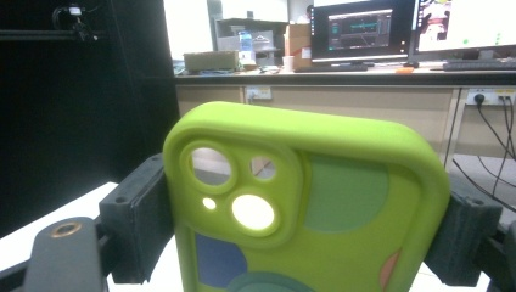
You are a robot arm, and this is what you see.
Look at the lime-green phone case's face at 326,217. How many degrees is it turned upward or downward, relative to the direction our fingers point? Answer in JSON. {"direction": "down", "degrees": 2}
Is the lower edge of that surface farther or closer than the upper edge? farther
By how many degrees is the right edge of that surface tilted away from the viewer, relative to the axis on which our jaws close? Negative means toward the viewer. -11
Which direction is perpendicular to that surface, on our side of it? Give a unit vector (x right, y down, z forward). [-0.19, 0.33, -0.92]
